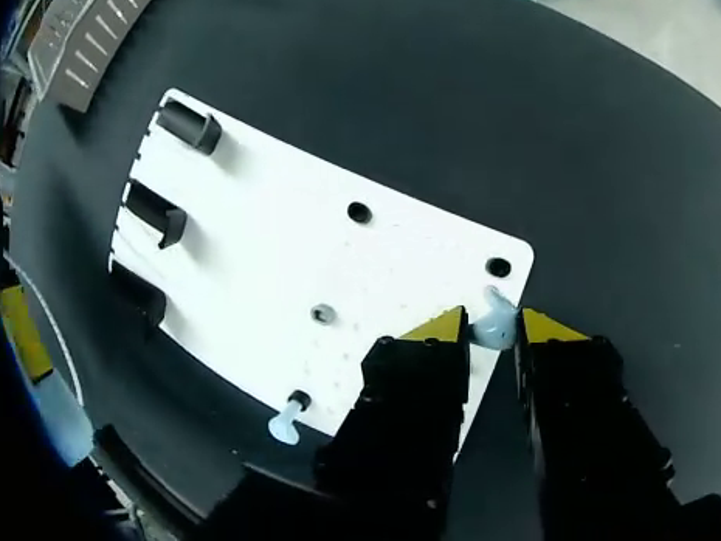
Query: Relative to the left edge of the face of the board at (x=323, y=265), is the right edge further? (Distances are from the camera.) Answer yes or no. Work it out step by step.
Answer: Normal (right, down, forward): (-0.18, 0.06, -0.98)
Result: no
